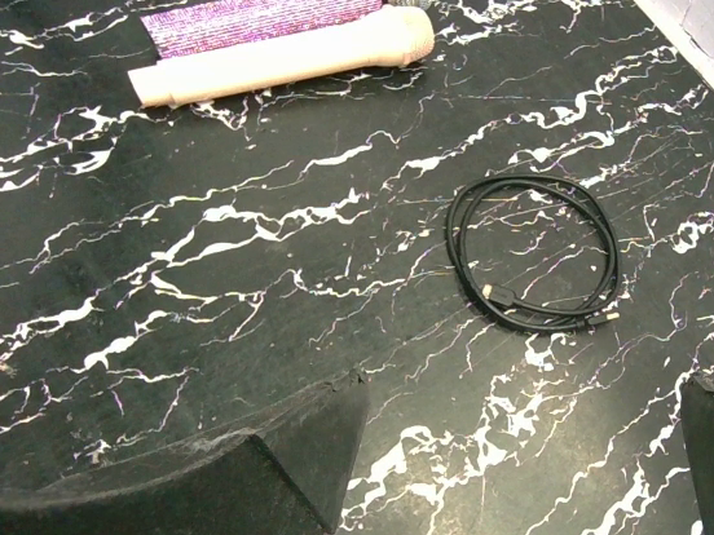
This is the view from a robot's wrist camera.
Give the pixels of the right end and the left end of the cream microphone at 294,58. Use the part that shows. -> 433,31 and 134,89
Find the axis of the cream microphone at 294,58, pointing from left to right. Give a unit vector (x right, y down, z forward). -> (0.93, -0.35, 0.13)
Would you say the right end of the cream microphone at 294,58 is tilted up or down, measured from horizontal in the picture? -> up
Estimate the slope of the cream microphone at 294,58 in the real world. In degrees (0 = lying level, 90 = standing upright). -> 4°
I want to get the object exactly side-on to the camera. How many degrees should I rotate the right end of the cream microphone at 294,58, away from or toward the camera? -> turn it toward the camera by 9°
